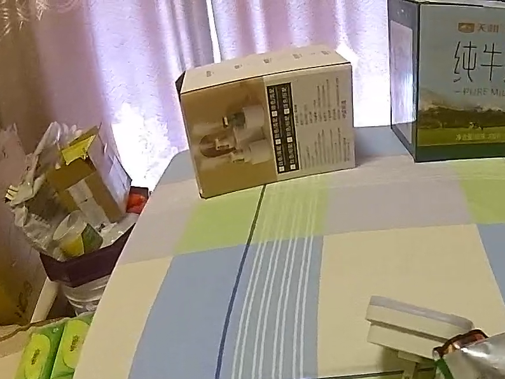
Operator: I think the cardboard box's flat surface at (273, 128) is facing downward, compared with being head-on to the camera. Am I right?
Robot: Yes
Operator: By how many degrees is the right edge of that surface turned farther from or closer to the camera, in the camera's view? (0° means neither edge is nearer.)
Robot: Farther by 8 degrees
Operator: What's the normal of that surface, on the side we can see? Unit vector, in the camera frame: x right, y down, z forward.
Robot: [0.10, 0.42, -0.90]
